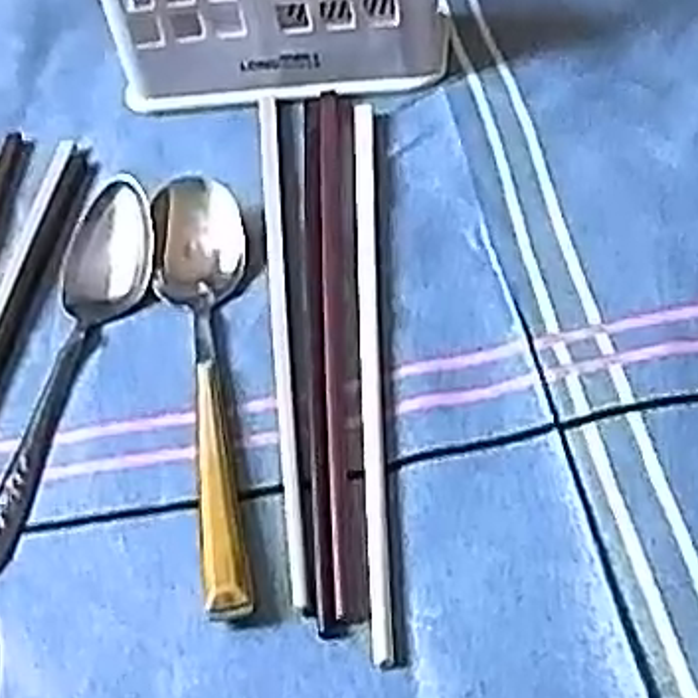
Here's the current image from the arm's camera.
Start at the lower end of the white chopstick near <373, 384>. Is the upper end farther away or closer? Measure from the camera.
Farther away.
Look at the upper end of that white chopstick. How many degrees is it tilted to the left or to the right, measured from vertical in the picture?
2° left.
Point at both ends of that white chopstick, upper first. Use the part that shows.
<366, 99> and <386, 669>
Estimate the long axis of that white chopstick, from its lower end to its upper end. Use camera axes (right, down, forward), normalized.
[-0.01, -0.75, 0.66]
